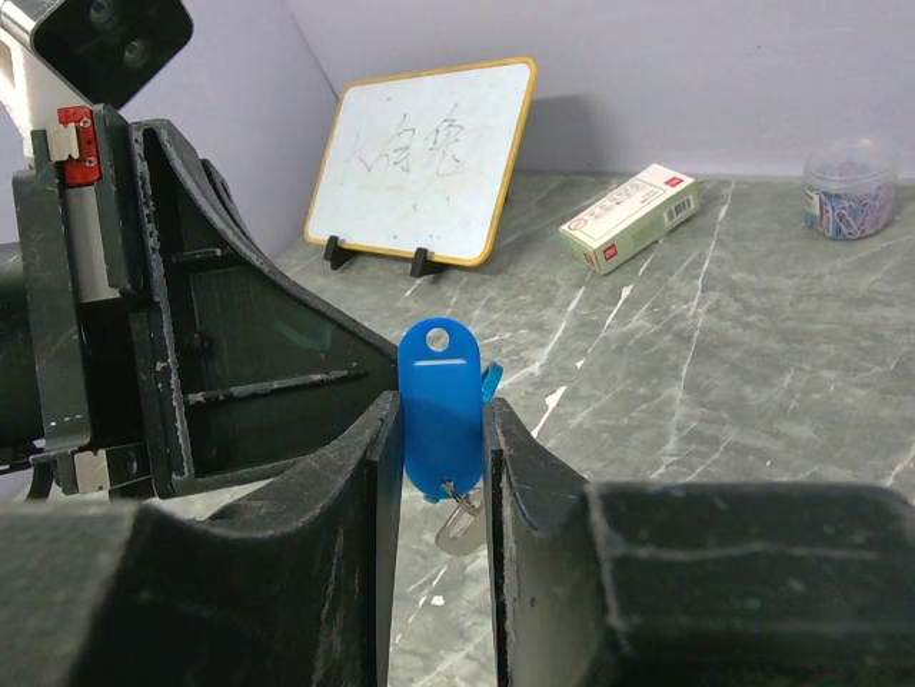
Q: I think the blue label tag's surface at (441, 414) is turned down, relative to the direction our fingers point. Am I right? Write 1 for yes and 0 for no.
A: 0
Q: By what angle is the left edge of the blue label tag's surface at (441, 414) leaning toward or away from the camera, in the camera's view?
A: Away by 6°.
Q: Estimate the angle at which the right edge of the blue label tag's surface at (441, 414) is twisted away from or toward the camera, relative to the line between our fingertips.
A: Toward by 3°.
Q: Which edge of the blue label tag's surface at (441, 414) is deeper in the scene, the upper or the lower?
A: Lower.
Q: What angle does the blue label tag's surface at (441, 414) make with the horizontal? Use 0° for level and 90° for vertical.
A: 54°.
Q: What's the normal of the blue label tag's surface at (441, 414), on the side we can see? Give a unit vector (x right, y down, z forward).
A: (-0.08, 0.10, -0.99)
